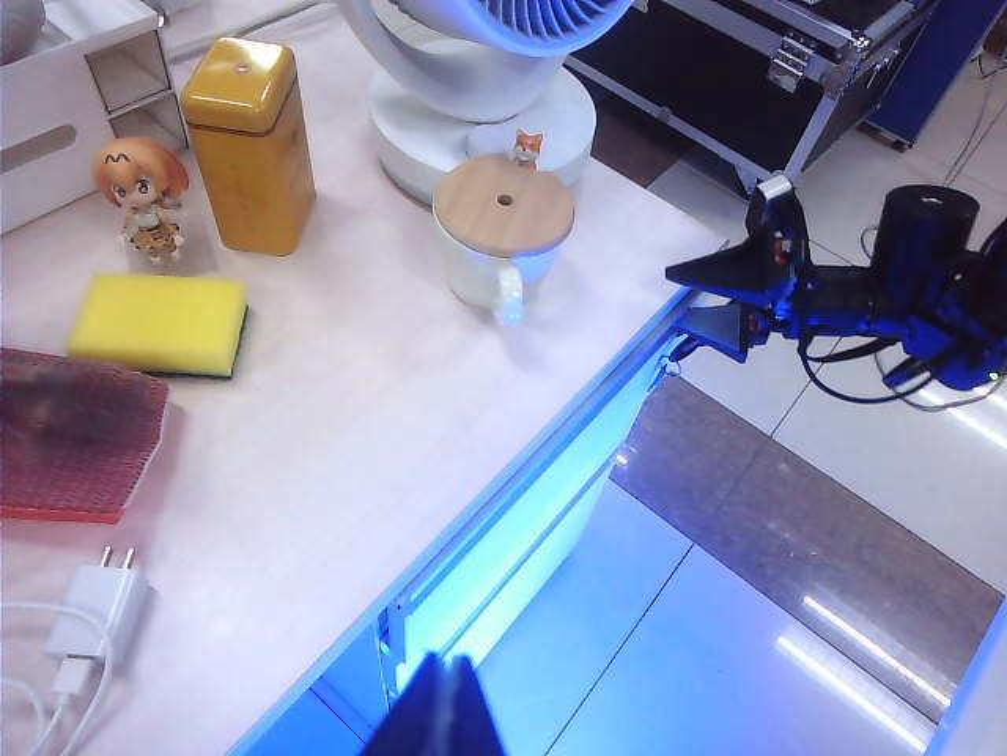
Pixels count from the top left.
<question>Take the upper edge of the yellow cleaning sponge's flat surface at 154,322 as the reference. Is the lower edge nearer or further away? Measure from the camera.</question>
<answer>nearer</answer>
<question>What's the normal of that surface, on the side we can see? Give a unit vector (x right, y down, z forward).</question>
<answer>x=0.11, y=-0.54, z=-0.84</answer>
